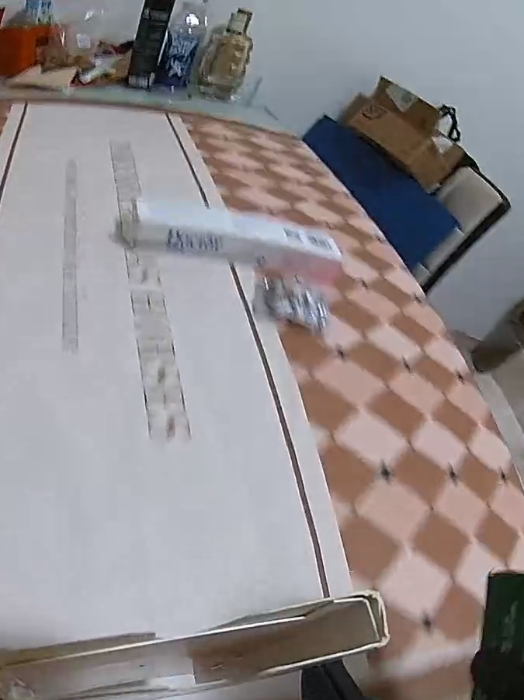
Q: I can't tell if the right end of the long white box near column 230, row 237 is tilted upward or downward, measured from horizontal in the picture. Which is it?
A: Downward.
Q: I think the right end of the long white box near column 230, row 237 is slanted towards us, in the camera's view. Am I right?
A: No.
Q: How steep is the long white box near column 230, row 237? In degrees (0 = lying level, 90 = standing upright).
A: 0 degrees.
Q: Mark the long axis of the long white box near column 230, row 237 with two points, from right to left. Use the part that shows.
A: column 341, row 266 and column 117, row 219
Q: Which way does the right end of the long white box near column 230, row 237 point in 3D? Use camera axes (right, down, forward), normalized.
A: x=0.91, y=0.14, z=0.40
